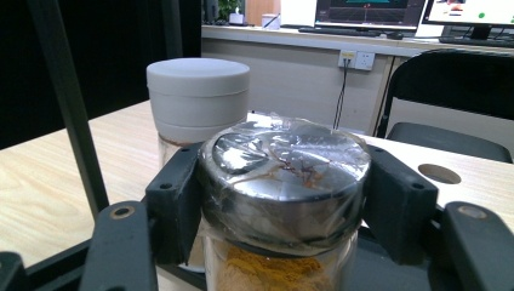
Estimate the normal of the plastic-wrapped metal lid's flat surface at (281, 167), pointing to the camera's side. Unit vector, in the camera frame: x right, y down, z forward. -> [-0.01, -0.87, -0.49]
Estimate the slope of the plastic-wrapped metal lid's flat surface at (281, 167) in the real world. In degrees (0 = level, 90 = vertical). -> 4 degrees
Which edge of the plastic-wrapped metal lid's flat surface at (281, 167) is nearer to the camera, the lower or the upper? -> The lower edge
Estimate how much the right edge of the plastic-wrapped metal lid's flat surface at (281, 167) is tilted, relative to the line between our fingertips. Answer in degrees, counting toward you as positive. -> 1
